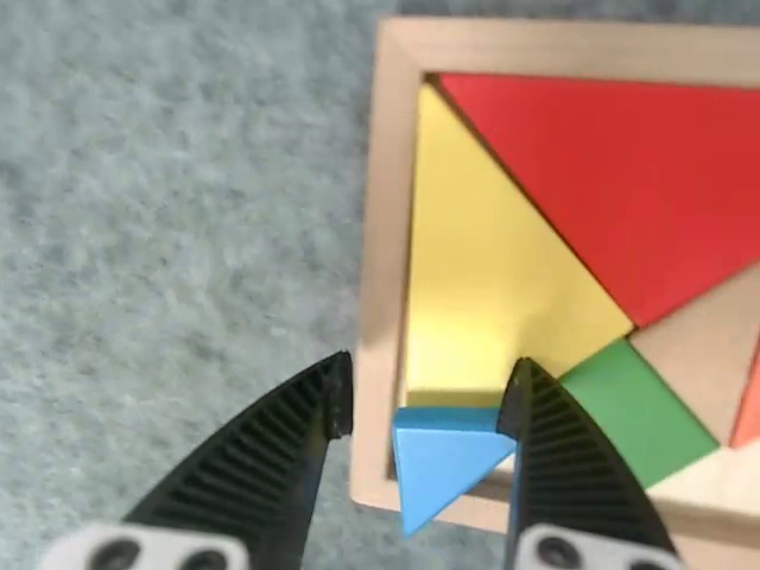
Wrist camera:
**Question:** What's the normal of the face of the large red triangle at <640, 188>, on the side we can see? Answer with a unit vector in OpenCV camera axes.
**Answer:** x=-0.25, y=0.30, z=-0.92

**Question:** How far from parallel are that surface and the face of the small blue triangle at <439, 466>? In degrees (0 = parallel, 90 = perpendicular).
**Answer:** 3°.

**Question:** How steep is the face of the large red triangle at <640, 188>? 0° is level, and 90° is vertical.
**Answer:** 1°.

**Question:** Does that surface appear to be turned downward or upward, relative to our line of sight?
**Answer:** Down.

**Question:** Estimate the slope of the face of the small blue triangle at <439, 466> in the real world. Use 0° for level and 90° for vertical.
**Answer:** 3°.

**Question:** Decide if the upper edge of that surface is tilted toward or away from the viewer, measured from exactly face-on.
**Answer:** Toward.

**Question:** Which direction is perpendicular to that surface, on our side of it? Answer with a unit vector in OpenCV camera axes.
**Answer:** x=-0.19, y=0.31, z=-0.93

